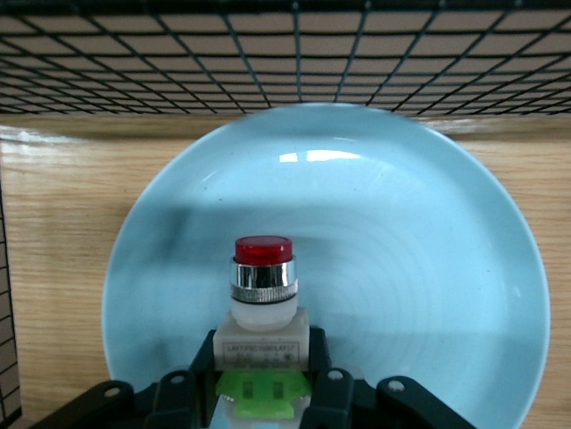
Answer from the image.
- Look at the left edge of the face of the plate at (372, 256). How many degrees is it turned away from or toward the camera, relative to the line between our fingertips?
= away by 2°
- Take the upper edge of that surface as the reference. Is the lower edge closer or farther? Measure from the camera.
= farther
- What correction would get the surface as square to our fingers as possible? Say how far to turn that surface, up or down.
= turn it up by 2°
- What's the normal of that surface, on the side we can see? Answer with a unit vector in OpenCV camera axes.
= (-0.04, 0.12, -0.99)
